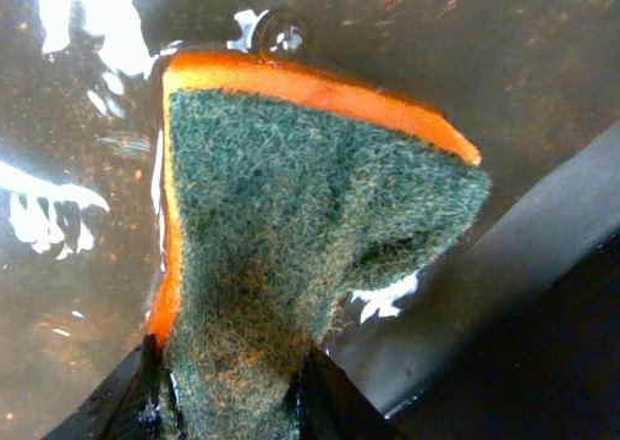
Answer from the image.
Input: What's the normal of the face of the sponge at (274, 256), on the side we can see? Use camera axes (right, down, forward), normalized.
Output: [0.14, 0.16, -0.98]
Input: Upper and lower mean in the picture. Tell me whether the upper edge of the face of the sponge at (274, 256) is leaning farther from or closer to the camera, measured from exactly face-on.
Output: Closer
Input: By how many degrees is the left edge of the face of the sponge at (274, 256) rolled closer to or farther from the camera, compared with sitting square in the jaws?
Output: Farther by 3°
